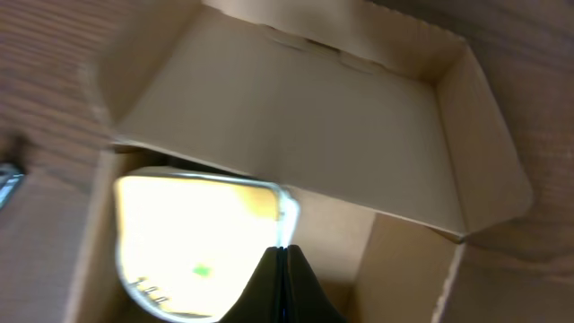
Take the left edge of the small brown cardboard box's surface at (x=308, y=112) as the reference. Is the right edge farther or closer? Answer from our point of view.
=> Farther.
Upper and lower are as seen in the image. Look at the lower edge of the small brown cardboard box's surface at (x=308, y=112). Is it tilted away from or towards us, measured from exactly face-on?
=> Towards.
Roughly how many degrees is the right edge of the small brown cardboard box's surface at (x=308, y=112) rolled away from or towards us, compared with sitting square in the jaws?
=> Away by 15 degrees.
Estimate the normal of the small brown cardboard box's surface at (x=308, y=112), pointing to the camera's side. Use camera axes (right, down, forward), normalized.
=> x=0.26, y=-0.53, z=-0.80
